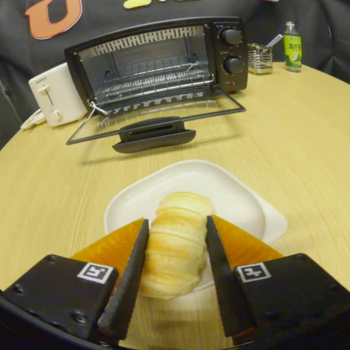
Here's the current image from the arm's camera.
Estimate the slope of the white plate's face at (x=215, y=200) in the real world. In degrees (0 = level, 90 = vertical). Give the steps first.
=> Normal (right, down, forward): x=-0.19, y=-0.64, z=-0.74
Up: x=-0.18, y=-0.65, z=-0.74
Result: 1°
